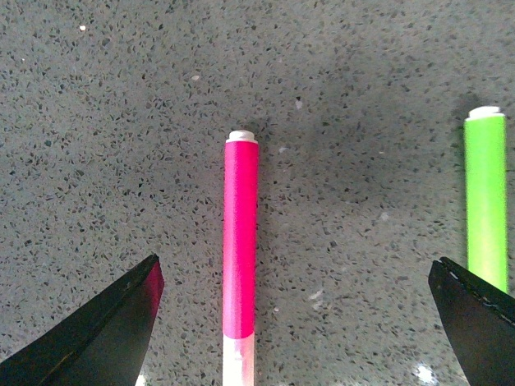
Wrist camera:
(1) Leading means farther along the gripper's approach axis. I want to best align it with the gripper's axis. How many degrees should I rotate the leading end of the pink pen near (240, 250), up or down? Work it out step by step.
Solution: Ends: upper (241, 130); lower (239, 385)
Axis, lower to upper (right, down, forward): x=0.01, y=-1.00, z=0.00
Fingers: x=0.02, y=-0.50, z=0.87
Result: Turn it down by 60 degrees.
